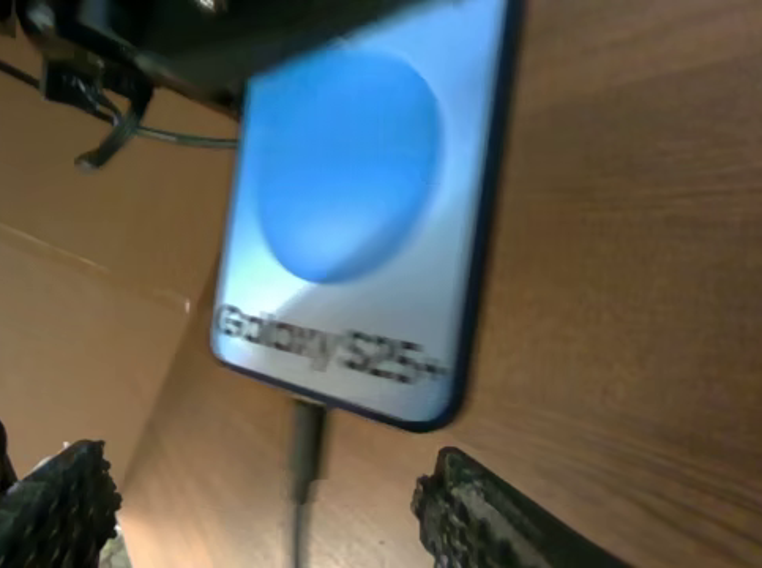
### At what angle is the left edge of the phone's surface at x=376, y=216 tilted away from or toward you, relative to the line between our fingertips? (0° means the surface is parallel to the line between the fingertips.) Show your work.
Normal (right, down, forward): x=-0.50, y=-0.10, z=-0.86
Line between the fingertips: x=0.98, y=0.01, z=0.20
Result: Away from me by 42°

